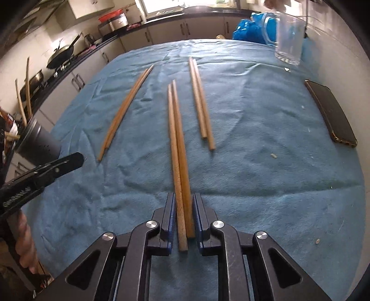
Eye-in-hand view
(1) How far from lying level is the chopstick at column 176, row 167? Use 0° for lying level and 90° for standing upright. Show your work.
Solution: Ends: lower column 184, row 250; upper column 169, row 84
Axis, upper to lower (right, down, forward): x=0.11, y=0.82, z=-0.56
Up: x=-0.16, y=-0.52, z=-0.84
Result: 1 degree
